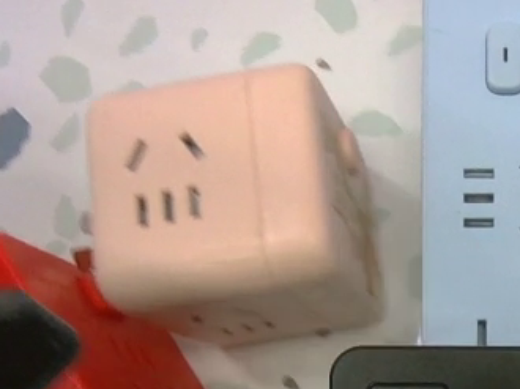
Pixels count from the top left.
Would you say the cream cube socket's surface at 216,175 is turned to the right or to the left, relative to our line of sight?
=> Left
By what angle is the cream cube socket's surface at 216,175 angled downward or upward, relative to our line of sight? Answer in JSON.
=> {"direction": "up", "degrees": 27}
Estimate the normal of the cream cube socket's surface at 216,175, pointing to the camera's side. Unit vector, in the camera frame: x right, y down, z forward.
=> [-0.39, -0.39, -0.83]
